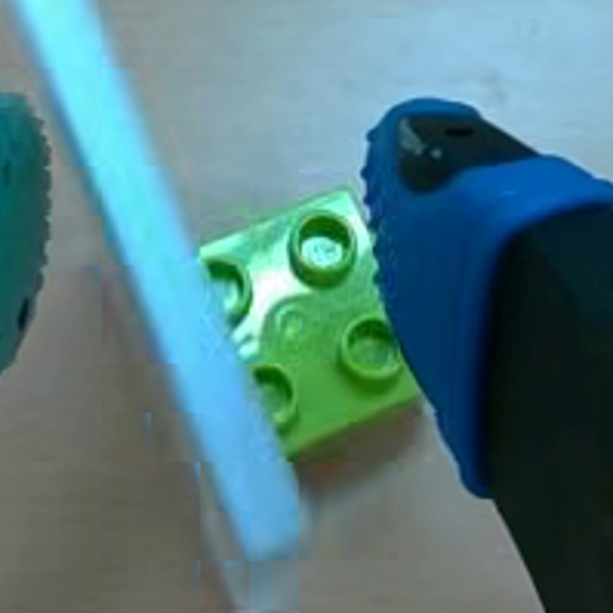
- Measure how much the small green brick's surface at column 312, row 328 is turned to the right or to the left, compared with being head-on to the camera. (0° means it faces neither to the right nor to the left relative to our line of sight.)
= right by 6 deg
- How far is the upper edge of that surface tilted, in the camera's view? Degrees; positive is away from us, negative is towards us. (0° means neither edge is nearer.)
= 4
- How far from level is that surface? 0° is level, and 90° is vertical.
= 11 deg
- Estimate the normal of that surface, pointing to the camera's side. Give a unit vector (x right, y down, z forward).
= x=0.10, y=-0.08, z=-0.99
